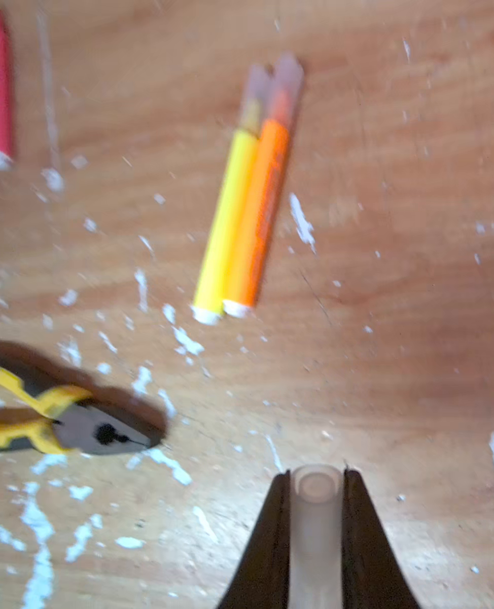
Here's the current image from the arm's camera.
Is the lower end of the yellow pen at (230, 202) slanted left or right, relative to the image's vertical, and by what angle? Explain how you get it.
Ends: lower (201, 323); upper (262, 66)
Result: left by 13°

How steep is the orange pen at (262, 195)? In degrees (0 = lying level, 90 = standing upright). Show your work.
Ends: lower (235, 316); upper (294, 55)
Axis, upper to lower (right, down, forward): (-0.23, 0.97, -0.02)
Up: (-0.40, -0.10, -0.91)
Result: 1°

